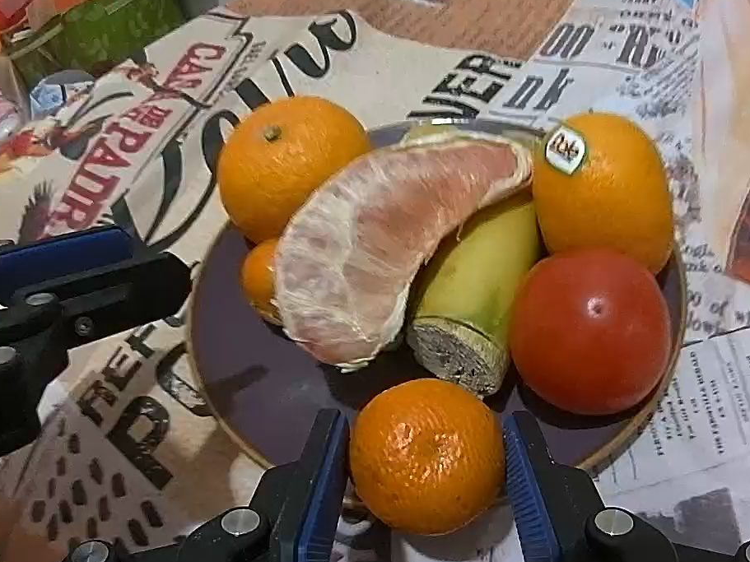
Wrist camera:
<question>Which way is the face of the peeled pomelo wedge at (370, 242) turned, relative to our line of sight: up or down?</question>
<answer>up</answer>
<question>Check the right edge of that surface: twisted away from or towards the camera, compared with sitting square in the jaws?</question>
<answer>away</answer>
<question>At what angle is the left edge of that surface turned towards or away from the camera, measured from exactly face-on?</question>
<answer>towards by 7°</answer>
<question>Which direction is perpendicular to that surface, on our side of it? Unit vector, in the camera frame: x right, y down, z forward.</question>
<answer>x=0.13, y=-0.32, z=-0.94</answer>
